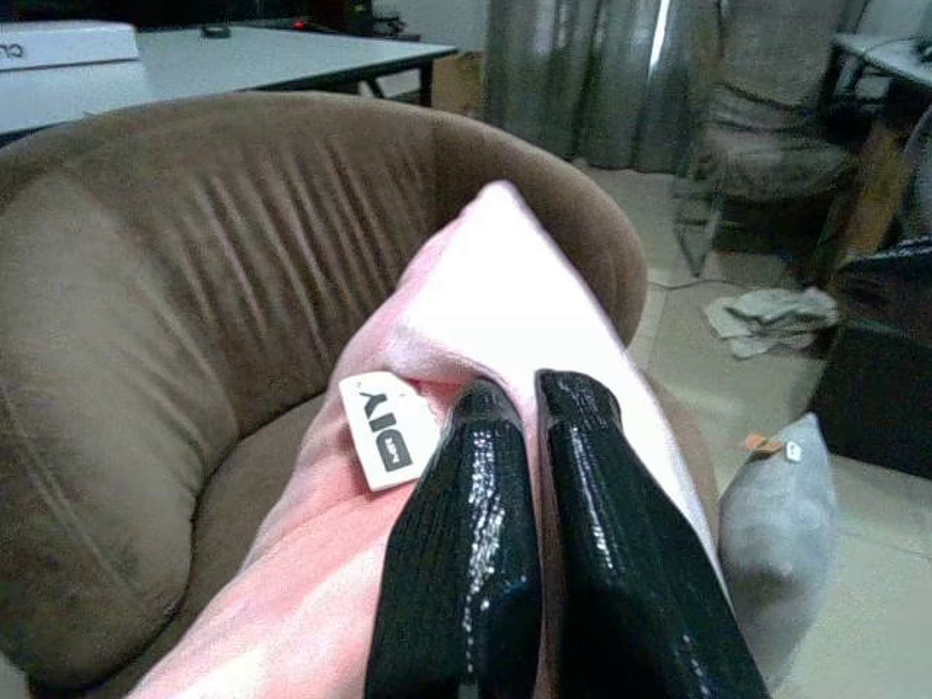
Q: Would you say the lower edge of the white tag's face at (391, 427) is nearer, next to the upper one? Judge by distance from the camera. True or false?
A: True.
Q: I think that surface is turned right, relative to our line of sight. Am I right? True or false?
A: False.
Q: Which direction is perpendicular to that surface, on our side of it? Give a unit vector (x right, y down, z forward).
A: x=-0.32, y=-0.61, z=-0.72
